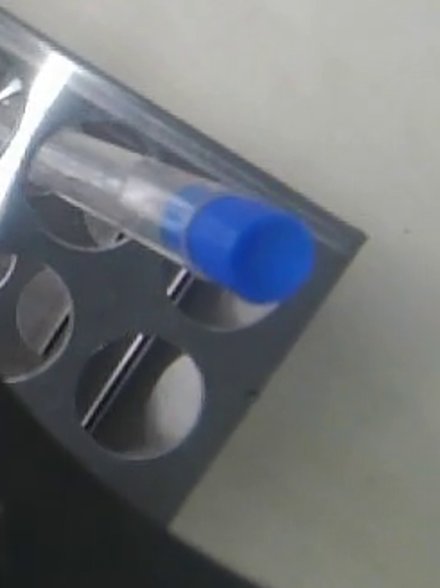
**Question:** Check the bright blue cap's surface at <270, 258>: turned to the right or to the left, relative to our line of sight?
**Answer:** Right

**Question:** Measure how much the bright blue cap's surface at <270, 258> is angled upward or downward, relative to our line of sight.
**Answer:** Down by 17 deg

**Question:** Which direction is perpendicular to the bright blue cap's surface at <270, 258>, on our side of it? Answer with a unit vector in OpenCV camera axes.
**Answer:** x=0.53, y=0.28, z=-0.80

